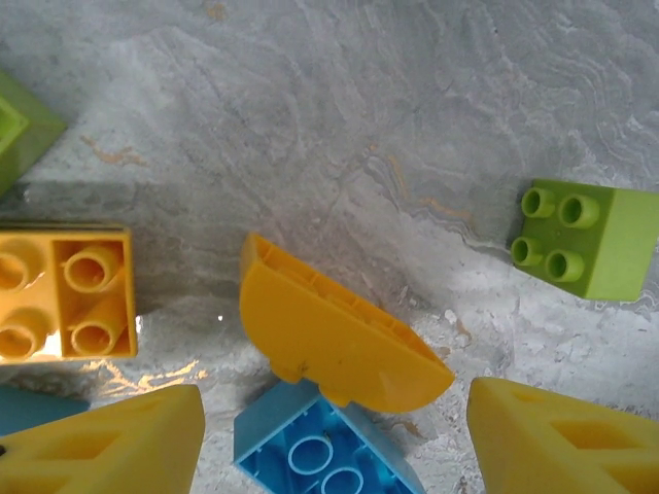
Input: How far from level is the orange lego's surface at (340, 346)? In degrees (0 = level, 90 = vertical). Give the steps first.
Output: Normal (right, down, forward): [0.17, 0.30, -0.94]
Up: [0.22, 0.25, -0.94]
Result: 4 degrees
